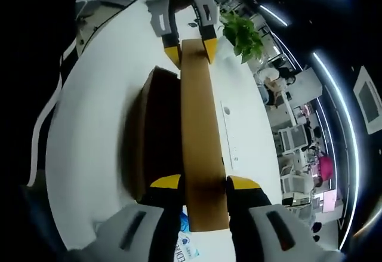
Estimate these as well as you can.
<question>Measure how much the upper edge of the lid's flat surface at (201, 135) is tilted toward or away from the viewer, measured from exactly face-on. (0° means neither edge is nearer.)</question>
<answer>Away from the viewer by 18 degrees</answer>
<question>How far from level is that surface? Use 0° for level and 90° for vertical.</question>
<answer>39 degrees</answer>
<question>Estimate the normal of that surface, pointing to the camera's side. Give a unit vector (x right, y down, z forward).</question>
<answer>[-0.07, -0.33, -0.94]</answer>
